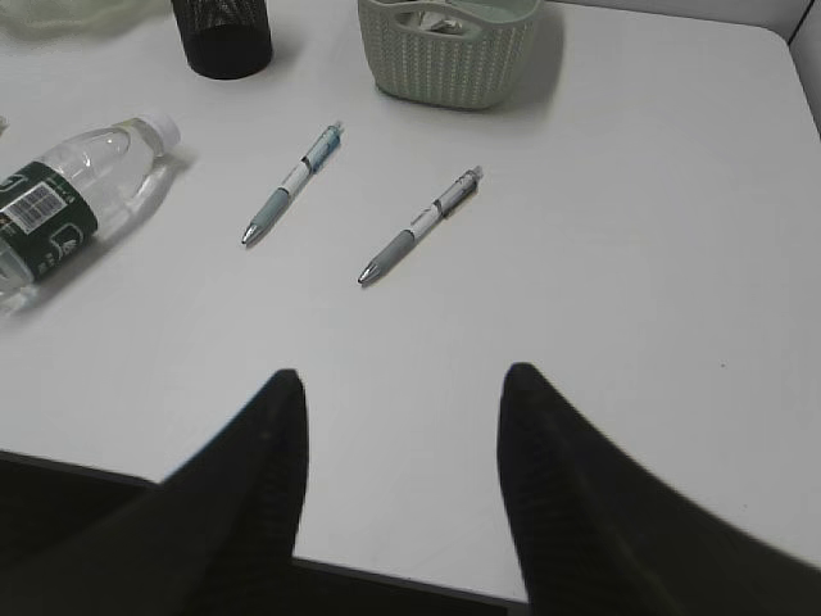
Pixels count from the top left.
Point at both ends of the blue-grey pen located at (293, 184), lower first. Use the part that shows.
(244, 244) and (342, 124)
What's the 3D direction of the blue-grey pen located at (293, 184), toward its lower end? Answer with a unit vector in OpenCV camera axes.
[-0.40, 0.74, -0.54]
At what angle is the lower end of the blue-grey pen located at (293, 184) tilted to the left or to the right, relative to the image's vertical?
To the left by 39 deg.
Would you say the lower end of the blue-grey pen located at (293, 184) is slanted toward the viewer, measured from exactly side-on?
Yes.
